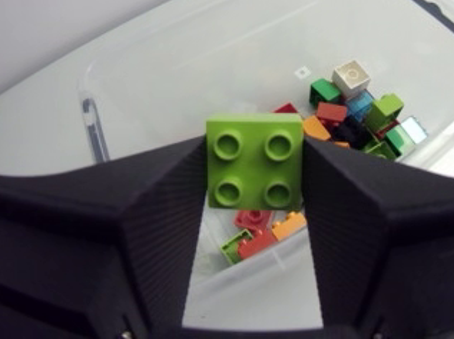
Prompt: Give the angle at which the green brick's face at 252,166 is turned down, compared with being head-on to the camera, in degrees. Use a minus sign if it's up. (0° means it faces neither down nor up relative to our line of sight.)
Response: 14

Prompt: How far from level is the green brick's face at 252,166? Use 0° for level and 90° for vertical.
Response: 36°.

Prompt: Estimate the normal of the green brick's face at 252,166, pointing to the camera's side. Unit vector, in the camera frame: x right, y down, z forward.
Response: x=-0.13, y=0.25, z=-0.96

